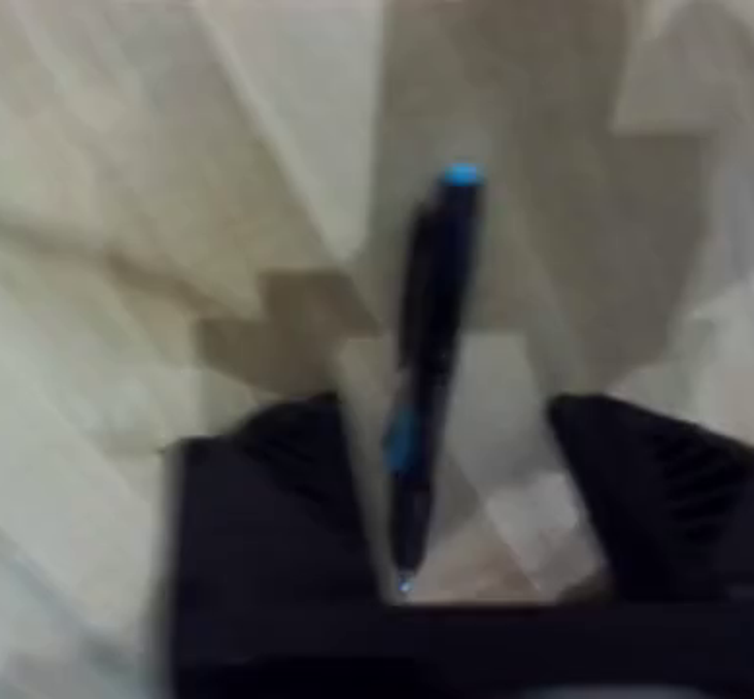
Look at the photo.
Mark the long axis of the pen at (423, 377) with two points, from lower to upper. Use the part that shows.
(396, 592) and (451, 162)
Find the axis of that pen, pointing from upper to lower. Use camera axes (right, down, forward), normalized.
[-0.07, 0.85, 0.52]
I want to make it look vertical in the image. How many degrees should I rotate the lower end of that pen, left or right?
Turn it 7 degrees right.
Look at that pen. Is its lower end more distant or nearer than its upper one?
More distant.
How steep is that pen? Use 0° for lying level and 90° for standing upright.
2 degrees.
